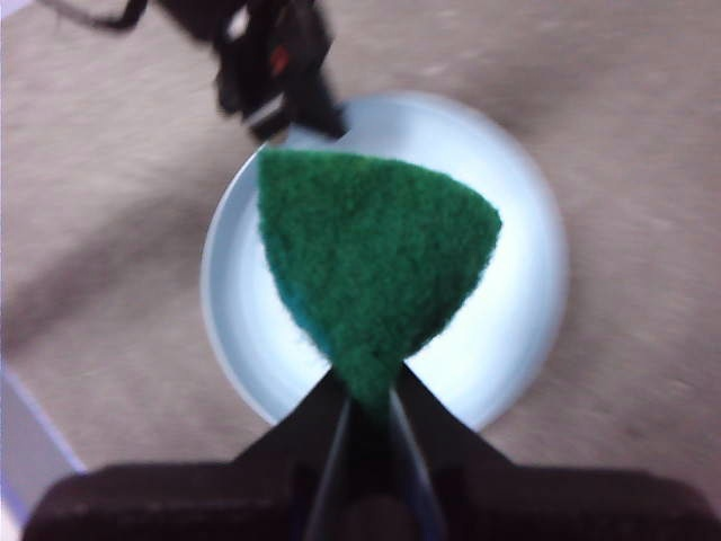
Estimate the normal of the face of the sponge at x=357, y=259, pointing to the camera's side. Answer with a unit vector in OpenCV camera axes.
x=0.03, y=-0.13, z=-0.99
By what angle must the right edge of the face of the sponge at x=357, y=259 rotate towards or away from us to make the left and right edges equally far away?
Turn it towards us by 2°.
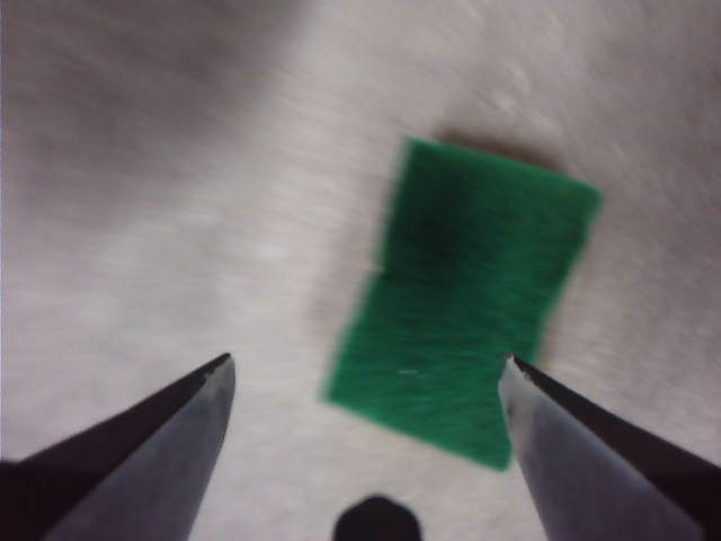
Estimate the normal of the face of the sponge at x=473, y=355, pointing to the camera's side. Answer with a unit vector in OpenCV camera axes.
x=-0.23, y=-0.04, z=-0.97
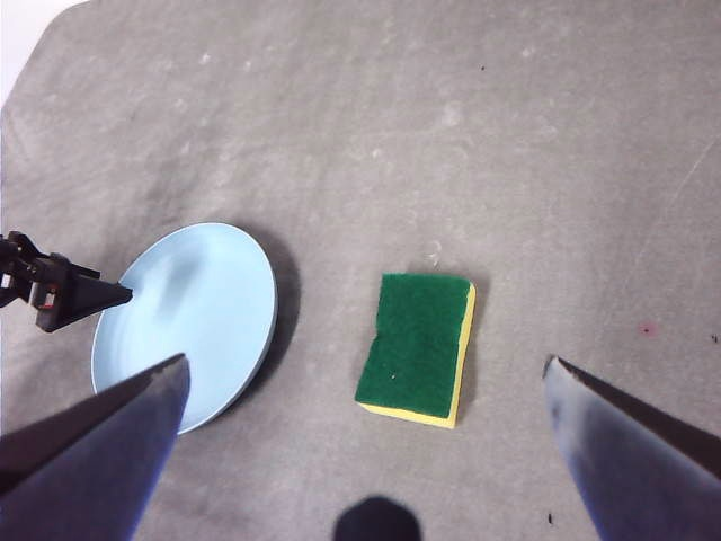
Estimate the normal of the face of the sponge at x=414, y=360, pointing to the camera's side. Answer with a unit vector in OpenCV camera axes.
x=-0.40, y=-0.42, z=-0.81
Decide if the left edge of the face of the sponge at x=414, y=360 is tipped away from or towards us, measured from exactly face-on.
Away from us.
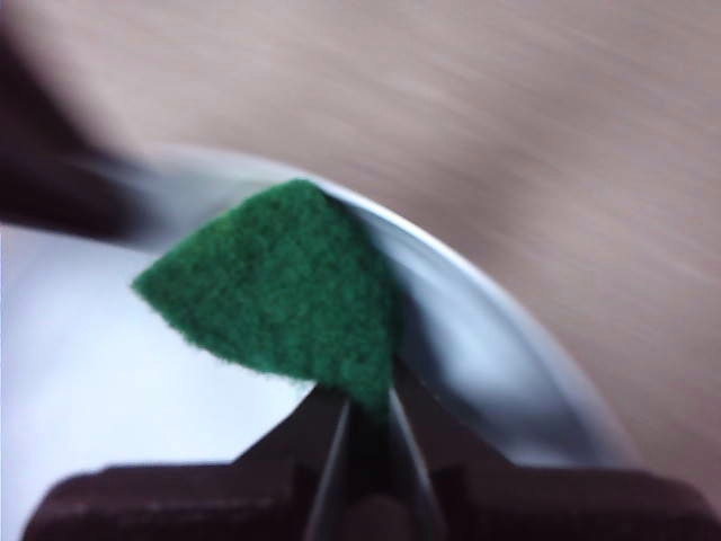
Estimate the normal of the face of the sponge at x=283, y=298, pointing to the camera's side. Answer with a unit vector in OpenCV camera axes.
x=0.04, y=-0.31, z=-0.95
